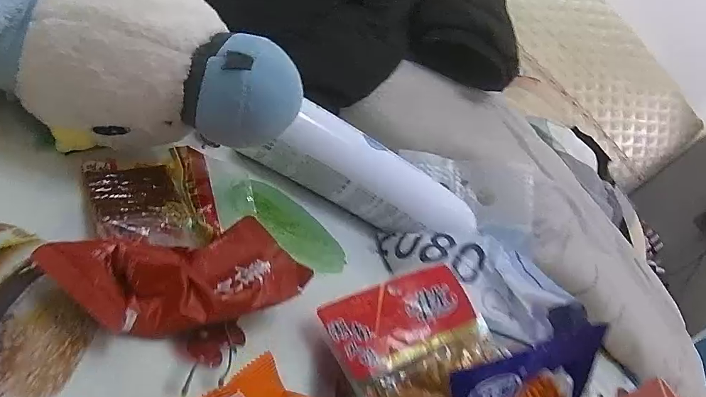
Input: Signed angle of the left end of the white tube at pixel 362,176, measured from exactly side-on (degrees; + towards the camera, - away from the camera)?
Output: 22
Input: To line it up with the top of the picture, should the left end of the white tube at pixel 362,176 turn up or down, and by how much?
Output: Turn it down by 26°.
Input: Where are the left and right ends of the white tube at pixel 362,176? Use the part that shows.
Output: 247,123 and 473,236
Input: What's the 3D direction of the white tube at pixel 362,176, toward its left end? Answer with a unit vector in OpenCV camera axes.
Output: [-0.84, -0.41, -0.36]
